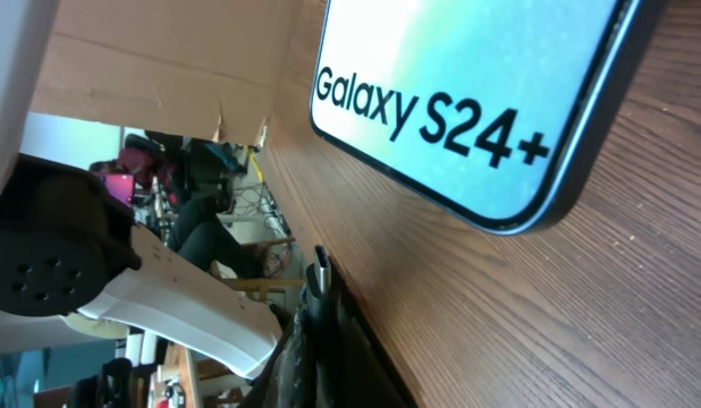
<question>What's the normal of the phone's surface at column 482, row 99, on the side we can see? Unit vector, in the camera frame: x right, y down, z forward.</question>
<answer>(-0.84, -0.01, -0.54)</answer>
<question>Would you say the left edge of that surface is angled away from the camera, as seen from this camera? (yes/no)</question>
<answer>yes</answer>
